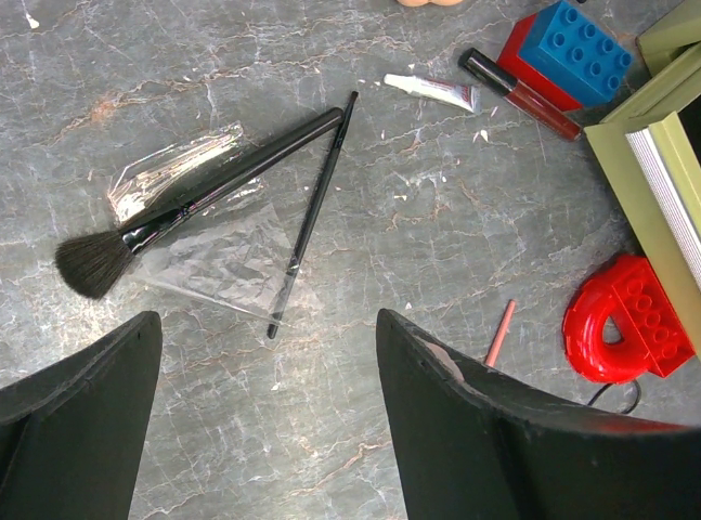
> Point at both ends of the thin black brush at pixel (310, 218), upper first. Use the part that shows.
(355, 91) and (268, 338)
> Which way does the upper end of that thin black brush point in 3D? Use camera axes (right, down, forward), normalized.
[0.34, -0.94, -0.02]
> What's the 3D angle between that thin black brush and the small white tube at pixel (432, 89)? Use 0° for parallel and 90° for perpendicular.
78°
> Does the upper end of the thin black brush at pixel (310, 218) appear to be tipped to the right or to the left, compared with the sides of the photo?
Right
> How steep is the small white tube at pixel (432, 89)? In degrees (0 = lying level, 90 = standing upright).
0°
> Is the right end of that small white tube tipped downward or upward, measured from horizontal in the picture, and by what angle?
Down by 12°
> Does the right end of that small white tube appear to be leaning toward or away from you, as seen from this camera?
Away
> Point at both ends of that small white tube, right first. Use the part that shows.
(483, 100) and (383, 79)
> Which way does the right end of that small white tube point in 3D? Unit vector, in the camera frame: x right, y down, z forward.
[0.92, 0.10, 0.39]
